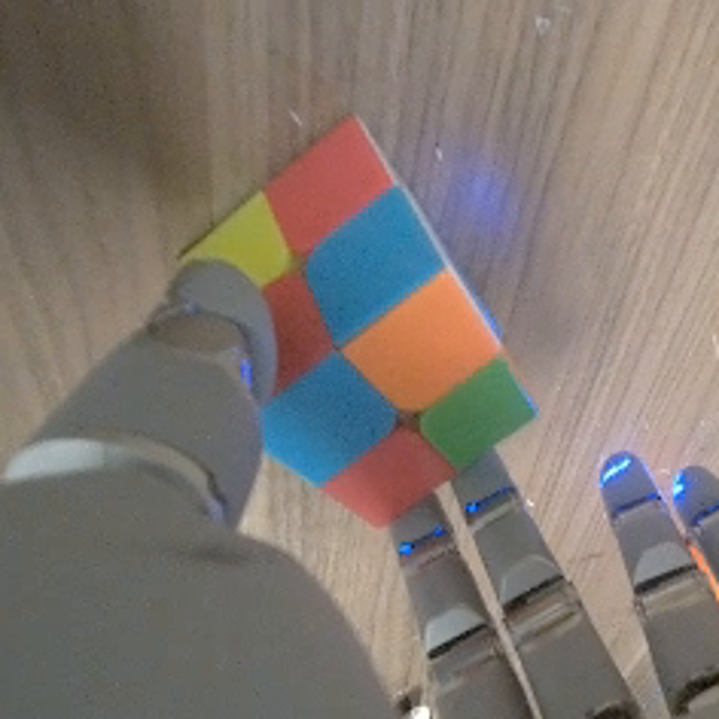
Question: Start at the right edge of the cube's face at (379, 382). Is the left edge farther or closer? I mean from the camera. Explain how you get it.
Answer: Normal (right, down, forward): [0.26, 0.57, -0.78]
Result: closer

